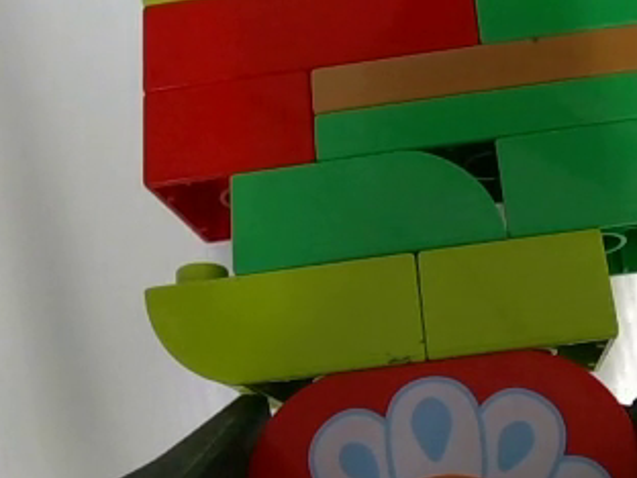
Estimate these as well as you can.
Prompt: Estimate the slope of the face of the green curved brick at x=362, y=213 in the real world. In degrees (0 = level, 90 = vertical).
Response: 21 degrees

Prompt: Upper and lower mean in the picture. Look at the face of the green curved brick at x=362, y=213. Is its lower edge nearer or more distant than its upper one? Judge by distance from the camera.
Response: nearer

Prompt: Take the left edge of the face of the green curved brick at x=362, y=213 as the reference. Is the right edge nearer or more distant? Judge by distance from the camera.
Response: nearer

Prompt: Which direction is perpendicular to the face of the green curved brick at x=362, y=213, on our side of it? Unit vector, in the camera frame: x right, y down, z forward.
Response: [-0.23, -0.35, -0.91]

